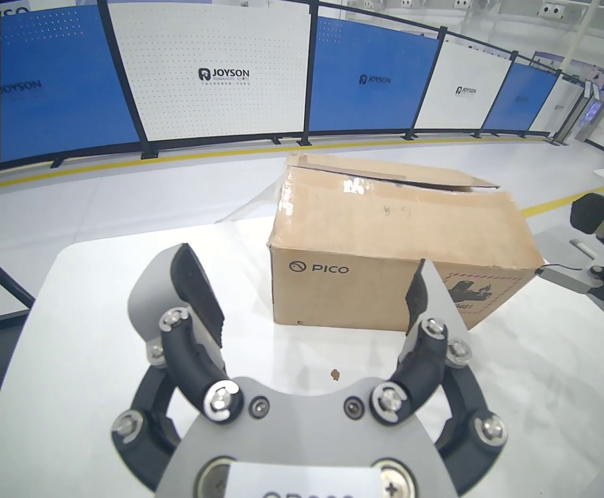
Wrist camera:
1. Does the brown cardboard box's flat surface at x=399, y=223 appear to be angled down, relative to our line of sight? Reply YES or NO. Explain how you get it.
Normal (right, down, forward): x=0.06, y=-0.54, z=-0.84
Result: NO
